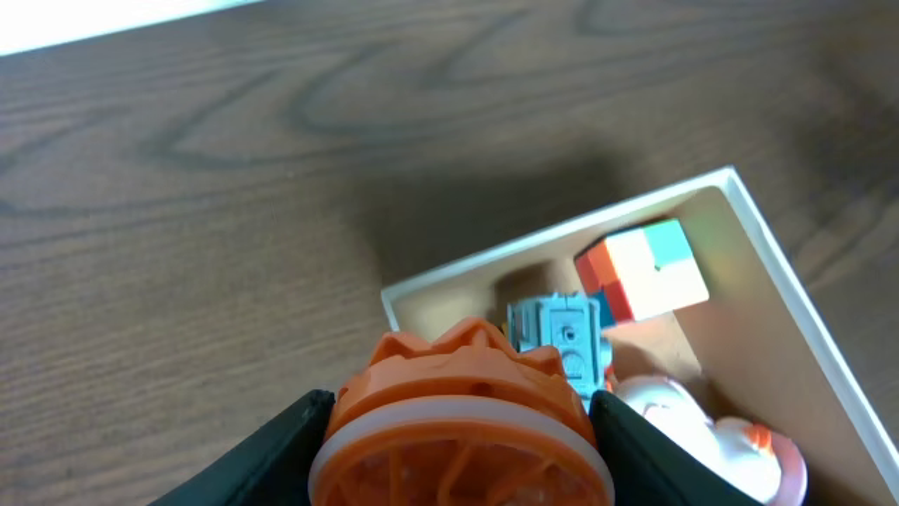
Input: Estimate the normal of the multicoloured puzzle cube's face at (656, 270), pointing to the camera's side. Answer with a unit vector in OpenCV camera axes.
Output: [0.06, -0.21, -0.98]
